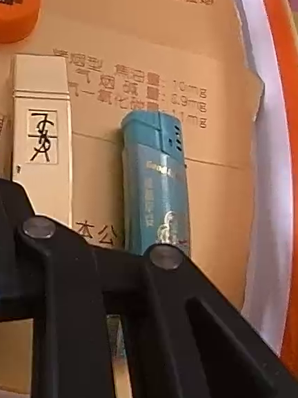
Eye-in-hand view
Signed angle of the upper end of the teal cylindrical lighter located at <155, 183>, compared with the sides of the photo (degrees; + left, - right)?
2
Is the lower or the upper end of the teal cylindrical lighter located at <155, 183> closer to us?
Lower
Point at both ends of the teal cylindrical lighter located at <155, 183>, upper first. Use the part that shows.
<150, 107> and <154, 259>
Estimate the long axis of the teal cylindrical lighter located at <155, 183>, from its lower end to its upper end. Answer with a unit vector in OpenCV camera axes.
x=-0.05, y=-0.97, z=0.24
